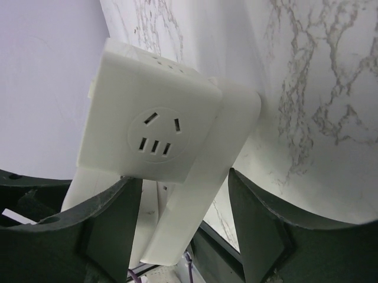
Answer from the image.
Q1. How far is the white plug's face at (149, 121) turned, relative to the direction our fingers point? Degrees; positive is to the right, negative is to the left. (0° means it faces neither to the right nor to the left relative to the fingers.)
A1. 16

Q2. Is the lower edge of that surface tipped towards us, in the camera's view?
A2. Nope.

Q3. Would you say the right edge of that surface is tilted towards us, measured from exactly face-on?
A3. Nope.

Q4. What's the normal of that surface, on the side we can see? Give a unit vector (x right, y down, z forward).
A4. [0.27, 0.50, -0.82]

